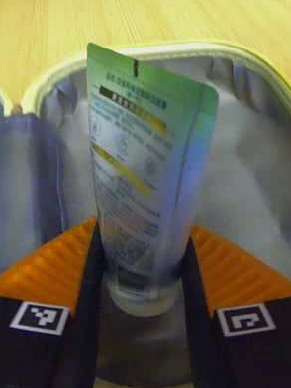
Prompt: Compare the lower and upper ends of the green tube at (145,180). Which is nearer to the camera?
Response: upper

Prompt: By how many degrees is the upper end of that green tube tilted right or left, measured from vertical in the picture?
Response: 0 deg

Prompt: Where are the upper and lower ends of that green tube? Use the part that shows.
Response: (145,42) and (144,316)

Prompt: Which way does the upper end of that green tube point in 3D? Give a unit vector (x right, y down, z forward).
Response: [0.00, -0.78, -0.62]

